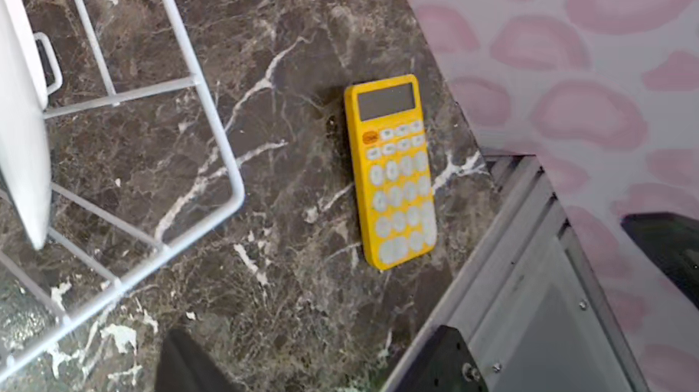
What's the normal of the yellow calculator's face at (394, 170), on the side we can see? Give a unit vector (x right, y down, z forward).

(0.82, 0.09, -0.56)

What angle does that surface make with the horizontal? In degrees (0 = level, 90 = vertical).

4 deg.

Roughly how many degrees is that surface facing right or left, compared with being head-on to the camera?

Right by 59 deg.

